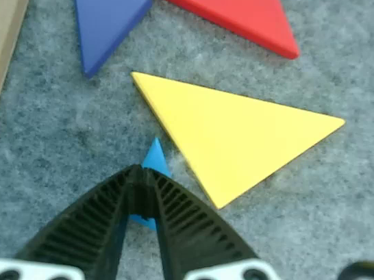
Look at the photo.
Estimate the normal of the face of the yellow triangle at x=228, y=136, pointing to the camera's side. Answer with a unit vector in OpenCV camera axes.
x=0.12, y=-0.08, z=-0.99
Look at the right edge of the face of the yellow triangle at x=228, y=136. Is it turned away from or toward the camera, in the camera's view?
Away from the camera
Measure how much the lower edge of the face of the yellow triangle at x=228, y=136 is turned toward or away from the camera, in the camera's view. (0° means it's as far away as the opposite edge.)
Toward the camera by 6°
